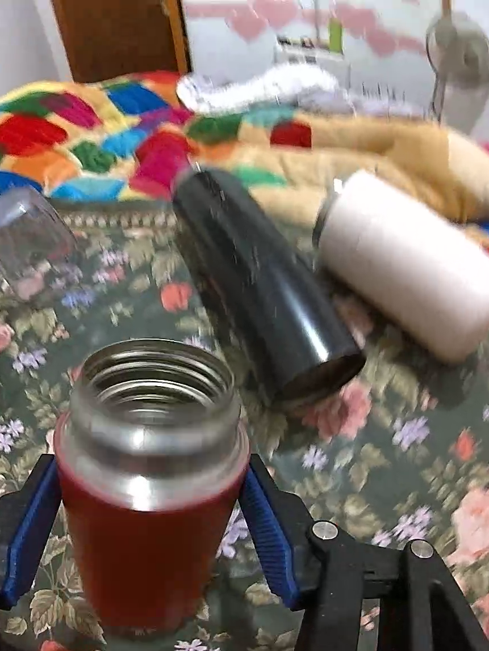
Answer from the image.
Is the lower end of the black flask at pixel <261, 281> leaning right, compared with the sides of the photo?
Yes.
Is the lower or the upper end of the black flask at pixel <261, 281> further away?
The upper end.
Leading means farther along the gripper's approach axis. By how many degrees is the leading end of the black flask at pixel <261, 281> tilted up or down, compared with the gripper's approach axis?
Up by 44°.
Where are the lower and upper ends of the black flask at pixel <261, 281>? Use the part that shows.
<323, 398> and <186, 171>
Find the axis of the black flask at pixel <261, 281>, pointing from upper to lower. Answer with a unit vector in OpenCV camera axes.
[0.37, 0.76, -0.54]
